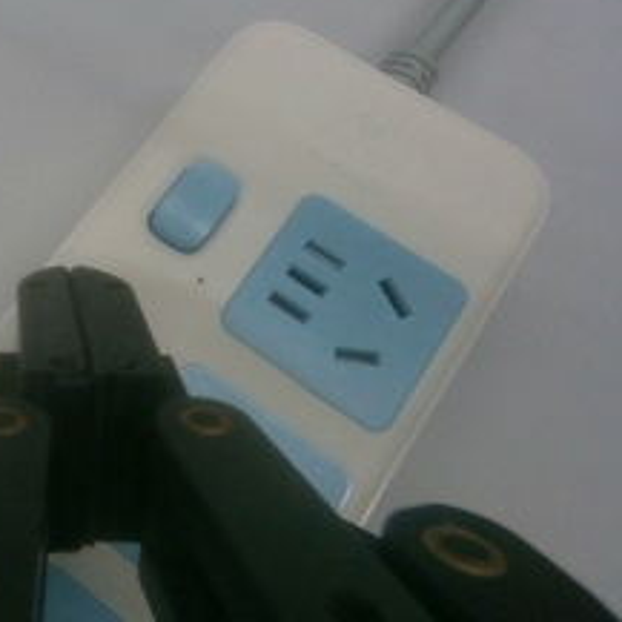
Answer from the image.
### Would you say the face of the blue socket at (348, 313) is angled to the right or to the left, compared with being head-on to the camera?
Right.

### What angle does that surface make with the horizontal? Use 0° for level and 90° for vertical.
1 degree.

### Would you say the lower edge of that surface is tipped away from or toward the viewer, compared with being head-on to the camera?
Toward.

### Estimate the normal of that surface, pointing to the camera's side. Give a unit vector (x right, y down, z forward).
x=0.37, y=-0.27, z=-0.89

